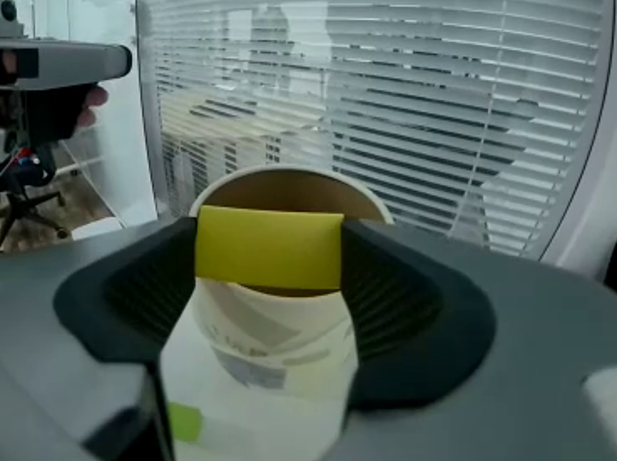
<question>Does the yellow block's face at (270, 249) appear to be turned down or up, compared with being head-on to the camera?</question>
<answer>Down</answer>
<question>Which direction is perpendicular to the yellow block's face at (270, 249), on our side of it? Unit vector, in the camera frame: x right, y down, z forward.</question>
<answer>x=0.11, y=0.15, z=-0.98</answer>
